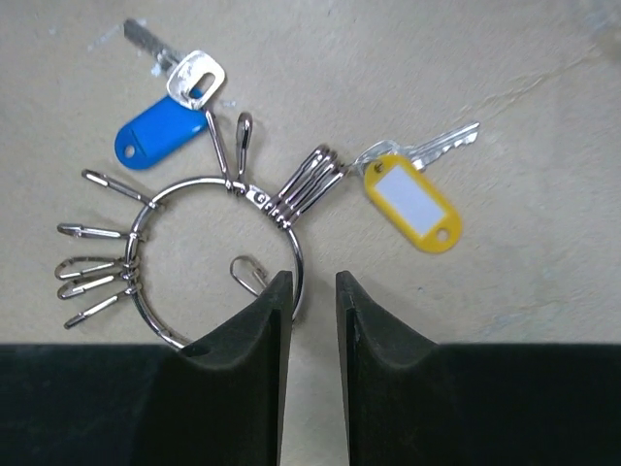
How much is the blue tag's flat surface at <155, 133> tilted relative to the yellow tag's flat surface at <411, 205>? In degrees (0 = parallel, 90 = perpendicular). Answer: 2°
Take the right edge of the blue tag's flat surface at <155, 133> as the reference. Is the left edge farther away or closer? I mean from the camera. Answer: farther away
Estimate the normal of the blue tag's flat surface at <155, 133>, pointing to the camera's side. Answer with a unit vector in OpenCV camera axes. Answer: (-0.14, 0.07, -0.99)
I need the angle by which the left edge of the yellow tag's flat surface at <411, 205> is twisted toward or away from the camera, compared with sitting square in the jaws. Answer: 5° away
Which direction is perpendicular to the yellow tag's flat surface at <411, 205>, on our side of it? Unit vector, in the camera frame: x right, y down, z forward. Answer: (-0.11, 0.07, -0.99)
